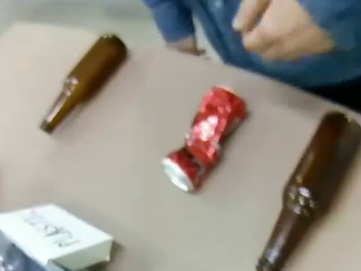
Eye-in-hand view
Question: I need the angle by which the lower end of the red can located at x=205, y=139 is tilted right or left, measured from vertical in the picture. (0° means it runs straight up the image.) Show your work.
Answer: Ends: lower x=176, y=185; upper x=235, y=93
Result: left by 33 degrees

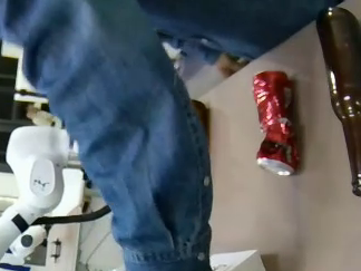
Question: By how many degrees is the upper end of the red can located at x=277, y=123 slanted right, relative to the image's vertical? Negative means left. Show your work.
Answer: Ends: upper x=270, y=72; lower x=280, y=174
Result: -5

